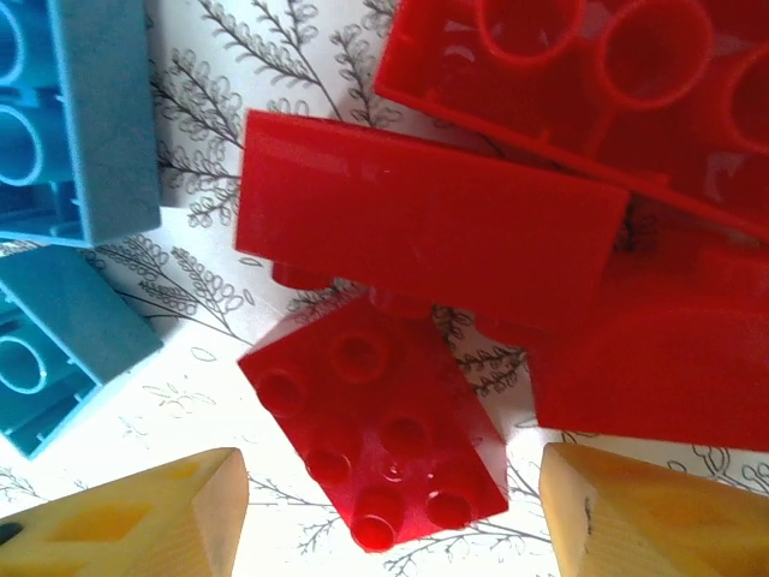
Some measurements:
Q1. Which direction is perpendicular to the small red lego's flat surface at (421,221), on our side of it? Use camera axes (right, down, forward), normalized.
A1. x=-0.19, y=0.30, z=-0.93

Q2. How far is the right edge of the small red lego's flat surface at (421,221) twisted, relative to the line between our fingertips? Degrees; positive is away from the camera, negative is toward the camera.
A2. -11

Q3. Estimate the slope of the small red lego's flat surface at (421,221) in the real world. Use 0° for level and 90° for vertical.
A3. 1 degree.

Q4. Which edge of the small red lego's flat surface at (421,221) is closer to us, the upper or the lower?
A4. The upper edge.

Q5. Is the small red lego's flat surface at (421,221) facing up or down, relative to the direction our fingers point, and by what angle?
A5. Up by 7 degrees.

